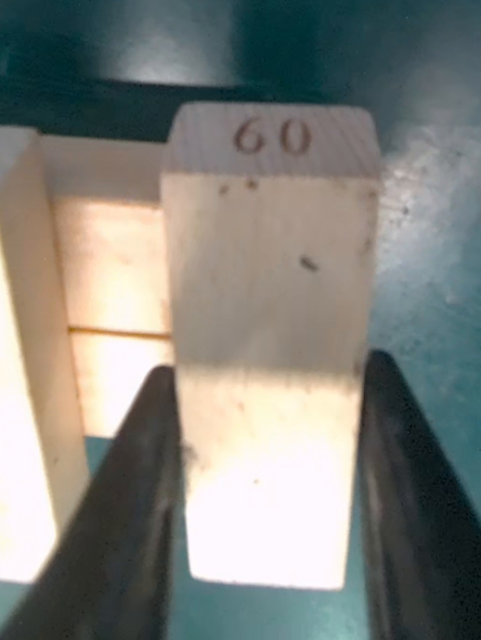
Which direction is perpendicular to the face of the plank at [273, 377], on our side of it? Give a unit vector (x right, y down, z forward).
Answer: (-0.07, 0.73, -0.68)
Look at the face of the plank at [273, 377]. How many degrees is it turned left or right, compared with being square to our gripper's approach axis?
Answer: Left by 4°
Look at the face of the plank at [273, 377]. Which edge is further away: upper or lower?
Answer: Lower
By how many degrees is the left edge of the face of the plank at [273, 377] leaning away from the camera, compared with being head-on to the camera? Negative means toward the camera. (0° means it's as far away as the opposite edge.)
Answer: 3
